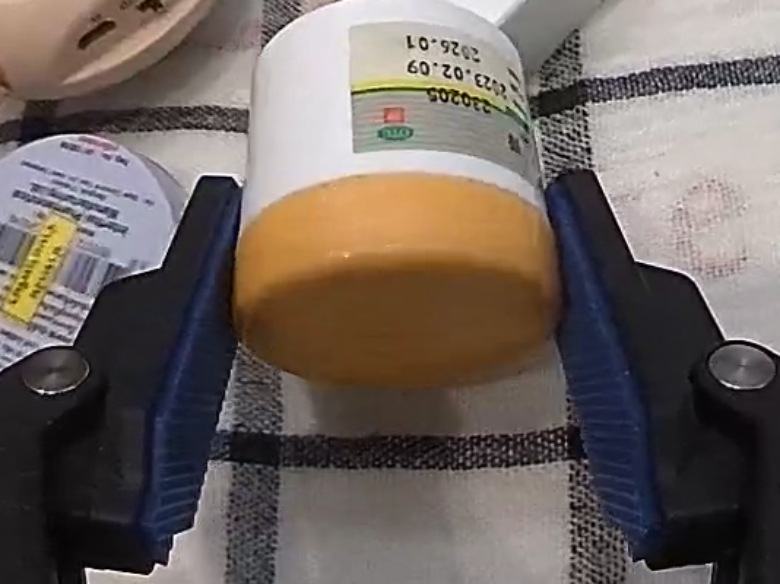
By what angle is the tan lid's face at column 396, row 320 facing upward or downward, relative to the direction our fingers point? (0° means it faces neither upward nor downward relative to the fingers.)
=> 25 degrees down.
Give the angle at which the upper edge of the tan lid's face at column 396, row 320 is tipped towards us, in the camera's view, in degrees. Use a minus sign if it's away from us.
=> 62
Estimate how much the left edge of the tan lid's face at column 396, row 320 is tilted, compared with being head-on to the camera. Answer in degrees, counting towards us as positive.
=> 4
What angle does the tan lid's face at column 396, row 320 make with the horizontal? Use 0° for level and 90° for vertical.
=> 78 degrees.
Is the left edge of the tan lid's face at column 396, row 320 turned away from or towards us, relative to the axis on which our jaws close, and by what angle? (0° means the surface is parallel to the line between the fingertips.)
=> 1 degree towards.
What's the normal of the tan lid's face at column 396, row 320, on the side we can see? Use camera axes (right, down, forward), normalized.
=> x=0.02, y=0.87, z=-0.50
